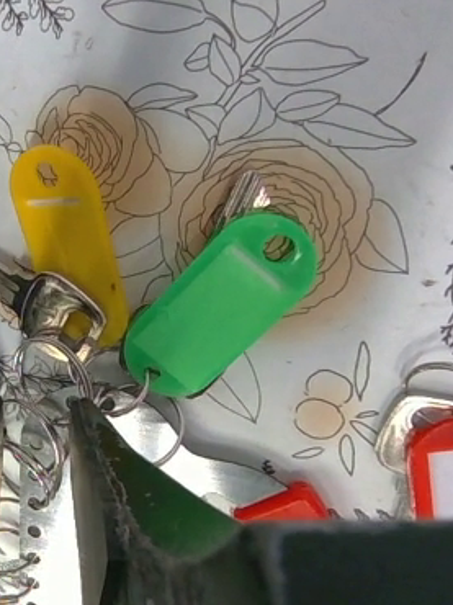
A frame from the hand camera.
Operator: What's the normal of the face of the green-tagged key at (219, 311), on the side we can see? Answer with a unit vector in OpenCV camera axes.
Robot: (-0.08, 0.26, -0.96)
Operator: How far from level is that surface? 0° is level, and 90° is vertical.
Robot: 5°
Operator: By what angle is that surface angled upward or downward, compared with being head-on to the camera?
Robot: 16° down
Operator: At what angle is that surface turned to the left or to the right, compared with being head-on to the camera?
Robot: 5° left
